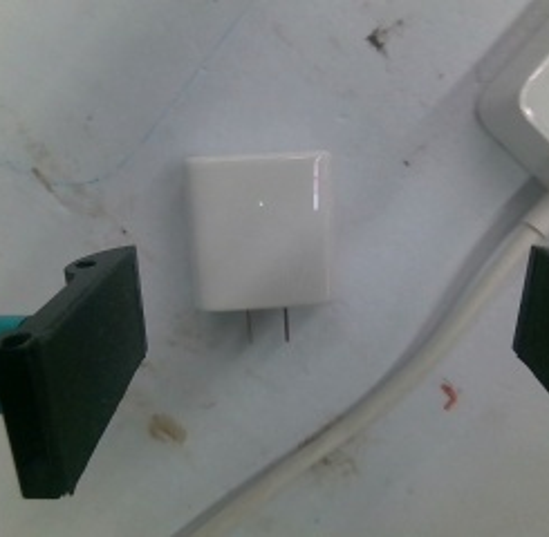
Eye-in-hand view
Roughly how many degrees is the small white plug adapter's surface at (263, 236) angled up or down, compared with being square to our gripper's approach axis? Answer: 9° up
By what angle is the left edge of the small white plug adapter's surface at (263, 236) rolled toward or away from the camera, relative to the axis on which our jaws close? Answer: 2° toward
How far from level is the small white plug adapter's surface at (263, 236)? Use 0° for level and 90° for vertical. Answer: 2°
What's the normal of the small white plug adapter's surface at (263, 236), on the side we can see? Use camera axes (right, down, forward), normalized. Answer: [0.01, 0.16, -0.99]
